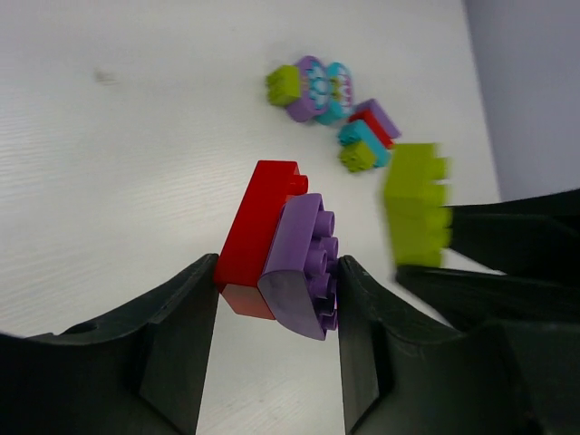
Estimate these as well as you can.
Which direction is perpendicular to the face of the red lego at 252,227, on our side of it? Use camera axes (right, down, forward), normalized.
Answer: x=-0.21, y=-0.60, z=-0.77
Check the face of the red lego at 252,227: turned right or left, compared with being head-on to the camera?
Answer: Left.
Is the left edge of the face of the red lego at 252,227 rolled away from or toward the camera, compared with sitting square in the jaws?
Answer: Away.
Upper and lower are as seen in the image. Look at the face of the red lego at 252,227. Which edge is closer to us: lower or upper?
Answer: Lower.
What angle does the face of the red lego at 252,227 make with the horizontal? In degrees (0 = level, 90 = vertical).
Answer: 57°.
